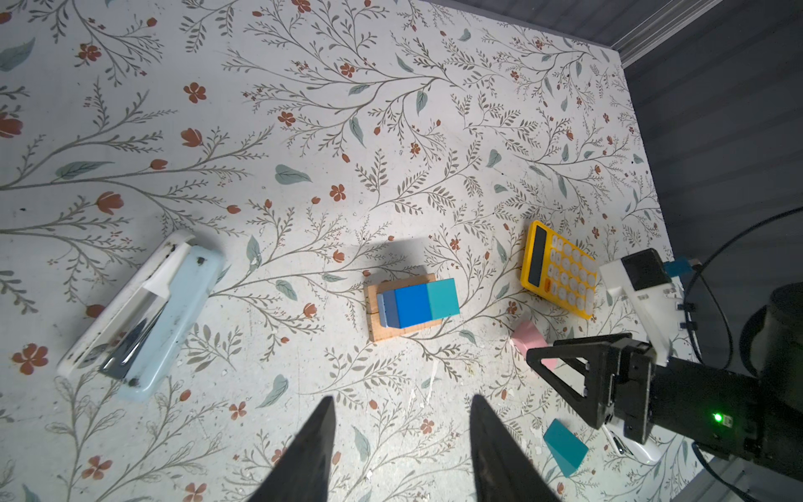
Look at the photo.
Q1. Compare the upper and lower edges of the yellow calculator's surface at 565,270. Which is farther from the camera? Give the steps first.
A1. Normal (right, down, forward): (0.44, -0.14, -0.89)
Result: the upper edge

